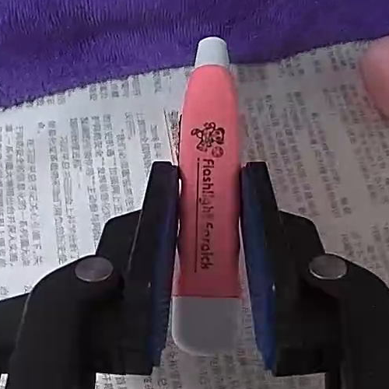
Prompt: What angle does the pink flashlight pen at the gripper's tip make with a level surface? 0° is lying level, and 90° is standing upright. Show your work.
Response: Ends: upper (209, 37); lower (208, 355)
Axis, lower to upper (right, down, forward): x=0.01, y=-0.97, z=0.23
Up: x=0.08, y=-0.32, z=-0.94
Result: 6 deg

